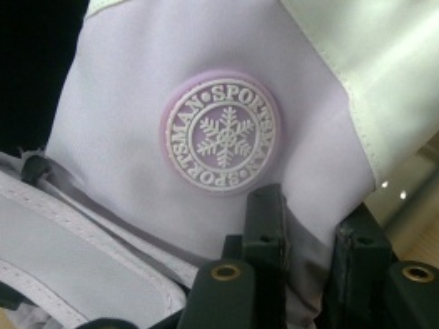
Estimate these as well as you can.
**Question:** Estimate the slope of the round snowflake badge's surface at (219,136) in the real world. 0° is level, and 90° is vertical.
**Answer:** 51 degrees

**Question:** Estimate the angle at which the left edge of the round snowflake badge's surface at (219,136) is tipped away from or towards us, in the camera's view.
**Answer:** away by 5 degrees

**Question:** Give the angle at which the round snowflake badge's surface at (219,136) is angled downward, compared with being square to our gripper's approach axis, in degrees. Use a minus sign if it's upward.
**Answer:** 1

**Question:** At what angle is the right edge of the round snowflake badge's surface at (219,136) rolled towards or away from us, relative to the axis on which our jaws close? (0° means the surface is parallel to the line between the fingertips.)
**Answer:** away by 2 degrees

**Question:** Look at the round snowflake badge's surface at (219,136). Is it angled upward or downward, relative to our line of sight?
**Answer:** down

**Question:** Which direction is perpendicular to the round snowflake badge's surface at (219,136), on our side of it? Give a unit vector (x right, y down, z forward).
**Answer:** [-0.08, 0.22, -0.97]

